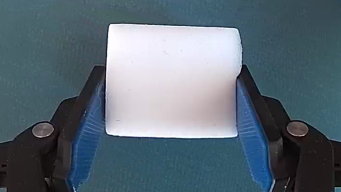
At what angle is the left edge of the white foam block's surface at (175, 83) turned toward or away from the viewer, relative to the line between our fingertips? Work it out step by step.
Normal (right, down, forward): (0.11, 0.11, -0.99)
Line between the fingertips: (1.00, 0.00, 0.01)
Result: Toward by 6°.
